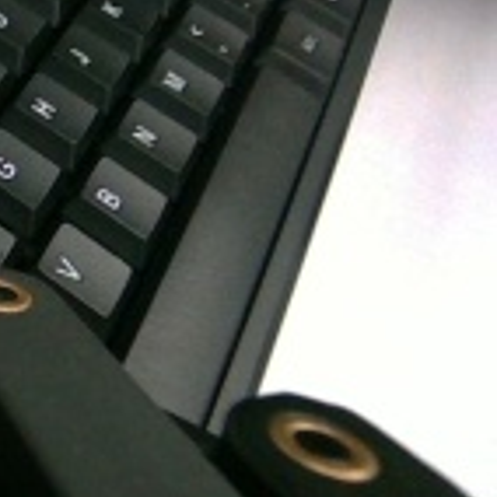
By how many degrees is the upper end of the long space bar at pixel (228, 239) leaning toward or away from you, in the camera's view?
away by 44 degrees
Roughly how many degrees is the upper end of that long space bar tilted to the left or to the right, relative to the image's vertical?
right by 22 degrees
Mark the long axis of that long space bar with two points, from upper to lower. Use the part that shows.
(299, 67) and (159, 406)
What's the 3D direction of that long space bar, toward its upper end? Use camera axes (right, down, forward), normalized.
x=0.26, y=-0.70, z=0.67
